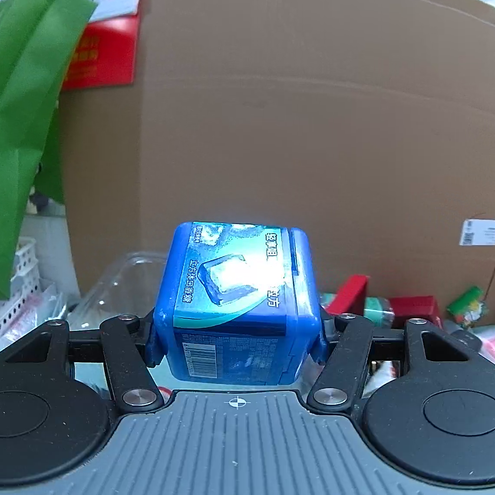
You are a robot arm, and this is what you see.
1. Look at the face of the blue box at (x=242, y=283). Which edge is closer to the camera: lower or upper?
Lower.
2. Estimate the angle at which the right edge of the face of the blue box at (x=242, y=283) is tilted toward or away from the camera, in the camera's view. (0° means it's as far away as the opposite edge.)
2° away.
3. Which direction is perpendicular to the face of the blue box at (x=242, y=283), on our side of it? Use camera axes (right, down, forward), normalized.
x=0.04, y=-0.73, z=-0.69
